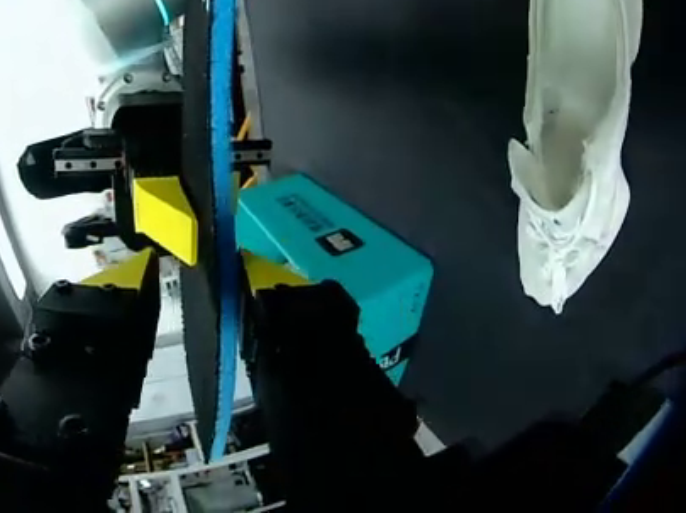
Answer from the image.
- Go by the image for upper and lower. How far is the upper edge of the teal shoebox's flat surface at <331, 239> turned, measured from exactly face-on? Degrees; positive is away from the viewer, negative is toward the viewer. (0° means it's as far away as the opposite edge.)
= 57
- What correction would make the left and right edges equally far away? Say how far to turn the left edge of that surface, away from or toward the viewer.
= 0°
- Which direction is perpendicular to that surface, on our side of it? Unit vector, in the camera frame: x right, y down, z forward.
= x=0.02, y=-0.82, z=-0.58
